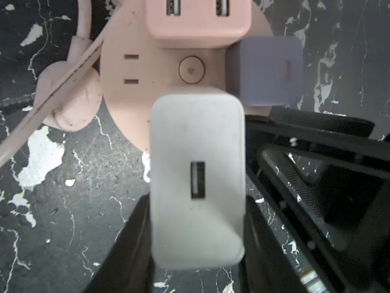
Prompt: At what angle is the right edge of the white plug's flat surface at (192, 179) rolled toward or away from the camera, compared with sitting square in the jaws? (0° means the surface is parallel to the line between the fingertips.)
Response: 3 deg away from the camera

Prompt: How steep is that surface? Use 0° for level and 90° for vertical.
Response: 22 deg

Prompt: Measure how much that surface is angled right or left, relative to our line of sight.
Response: 2 deg right

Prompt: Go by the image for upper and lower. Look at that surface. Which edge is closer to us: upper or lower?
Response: The upper edge

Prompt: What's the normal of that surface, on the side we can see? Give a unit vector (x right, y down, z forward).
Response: [0.04, 0.26, -0.97]

